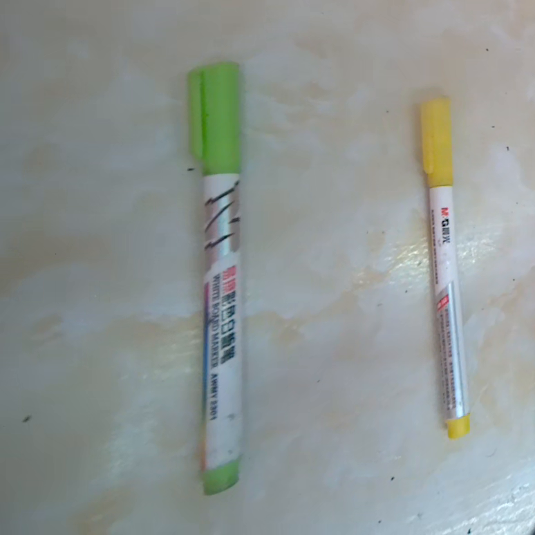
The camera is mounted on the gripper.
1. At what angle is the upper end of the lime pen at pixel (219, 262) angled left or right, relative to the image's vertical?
1 deg left
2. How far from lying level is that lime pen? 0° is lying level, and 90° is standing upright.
0 deg
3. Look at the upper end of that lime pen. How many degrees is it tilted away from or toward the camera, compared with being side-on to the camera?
2 deg away
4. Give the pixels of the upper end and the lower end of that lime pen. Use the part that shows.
(214, 61) and (225, 489)
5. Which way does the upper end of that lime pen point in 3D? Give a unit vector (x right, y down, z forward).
(-0.12, -0.99, 0.01)
